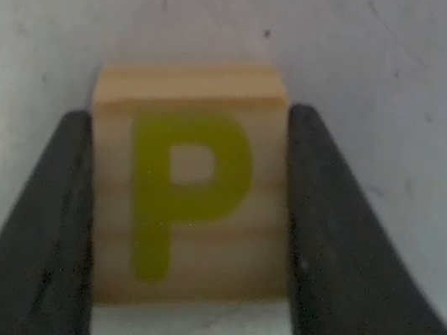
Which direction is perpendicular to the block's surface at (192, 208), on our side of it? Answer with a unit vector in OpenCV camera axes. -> x=0.09, y=0.42, z=-0.91
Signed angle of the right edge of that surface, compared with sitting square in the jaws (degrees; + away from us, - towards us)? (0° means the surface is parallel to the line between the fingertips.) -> 2
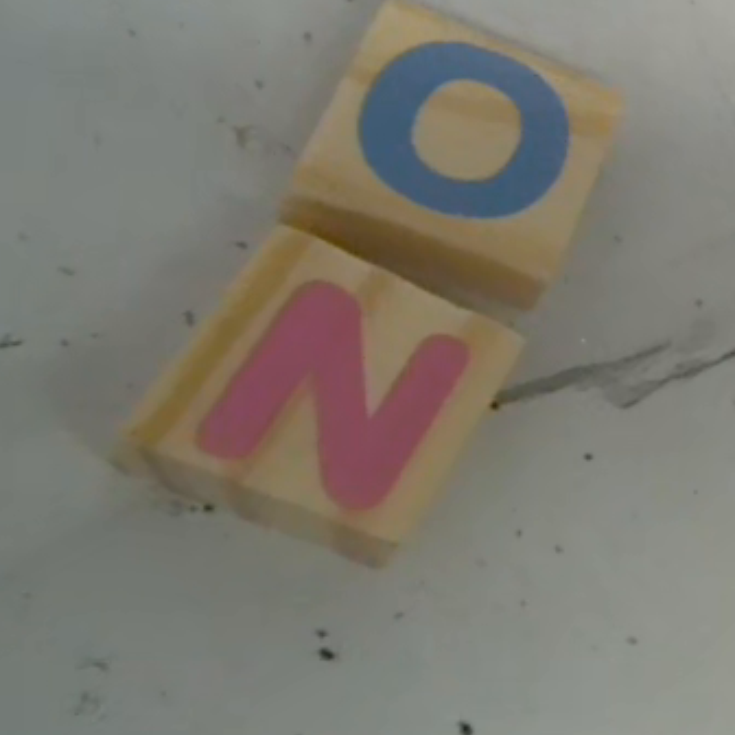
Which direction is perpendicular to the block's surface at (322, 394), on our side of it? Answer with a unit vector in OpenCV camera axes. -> x=0.10, y=-0.28, z=-0.95
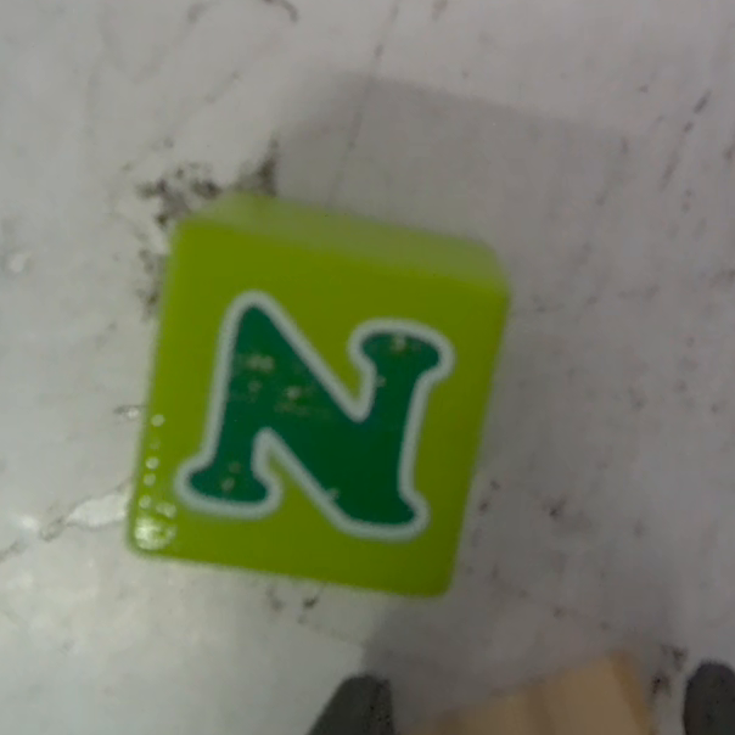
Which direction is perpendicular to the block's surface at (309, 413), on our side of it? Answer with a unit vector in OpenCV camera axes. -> x=-0.06, y=0.28, z=-0.96
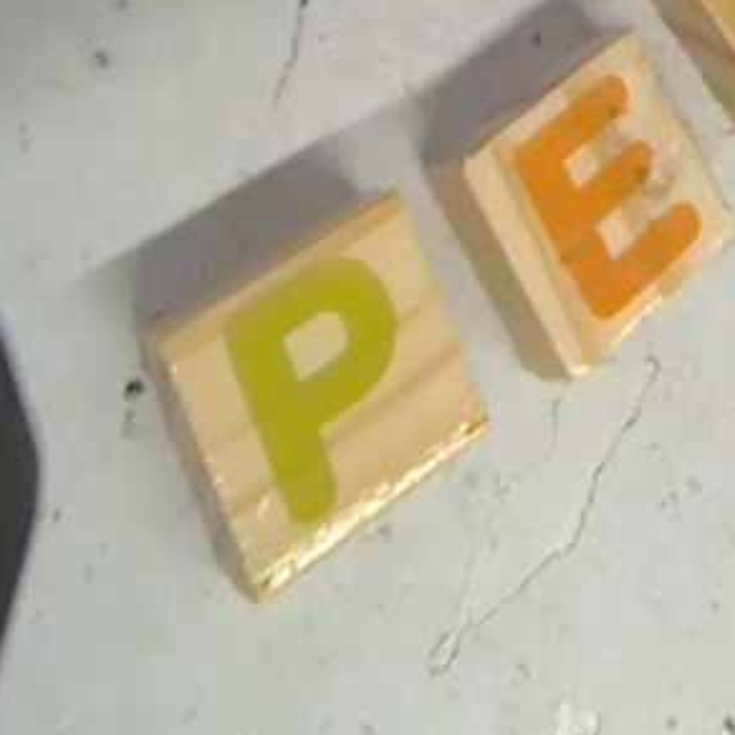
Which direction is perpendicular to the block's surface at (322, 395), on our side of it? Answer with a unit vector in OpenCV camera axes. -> x=0.30, y=0.08, z=-0.95
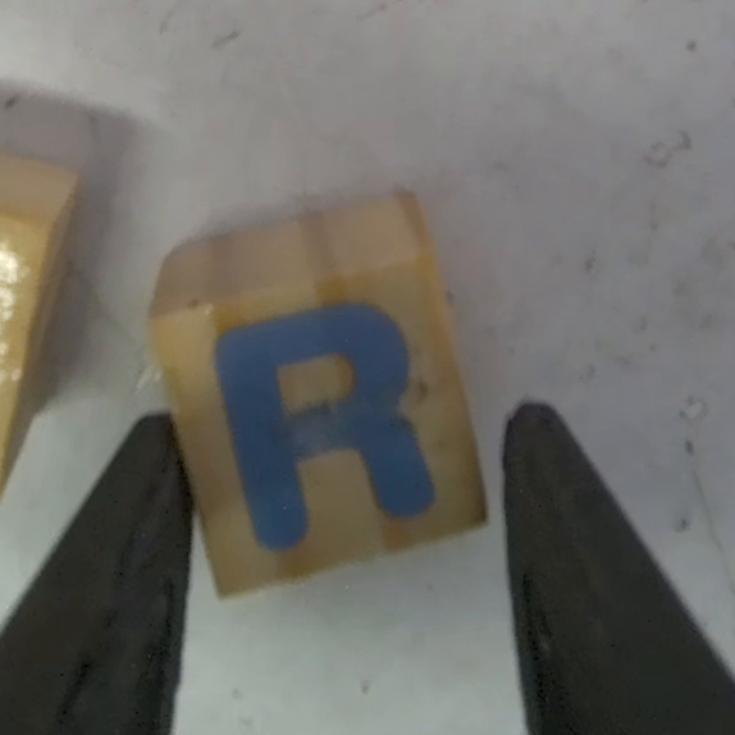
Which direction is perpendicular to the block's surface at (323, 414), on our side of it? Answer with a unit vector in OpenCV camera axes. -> x=0.08, y=0.47, z=-0.88
